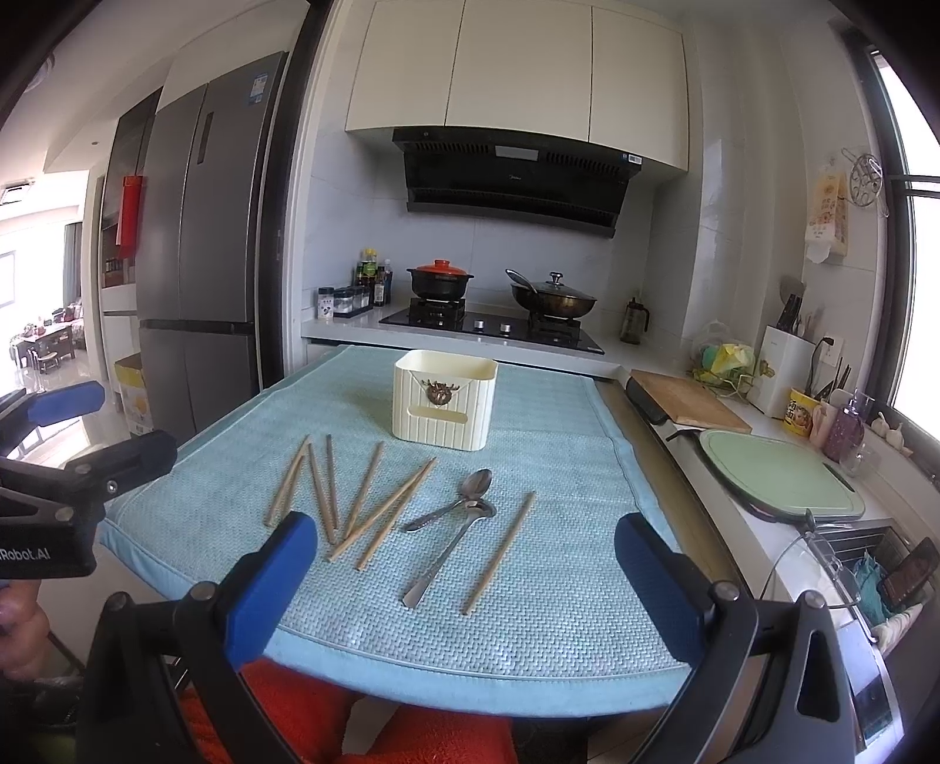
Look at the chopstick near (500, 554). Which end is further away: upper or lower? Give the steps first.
Ends: lower (464, 614); upper (533, 491)
Axis, upper to lower (right, down, forward): (-0.41, 0.25, -0.88)
Result: Upper
